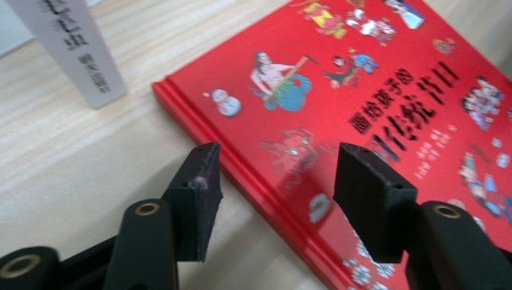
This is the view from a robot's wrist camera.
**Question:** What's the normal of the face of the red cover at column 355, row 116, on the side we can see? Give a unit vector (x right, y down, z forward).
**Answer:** (0.22, -0.32, -0.92)

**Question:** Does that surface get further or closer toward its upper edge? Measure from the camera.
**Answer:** Further.

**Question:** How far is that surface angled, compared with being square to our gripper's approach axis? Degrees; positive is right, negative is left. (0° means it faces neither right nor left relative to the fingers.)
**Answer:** 16

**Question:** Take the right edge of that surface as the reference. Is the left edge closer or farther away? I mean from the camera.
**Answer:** Closer.

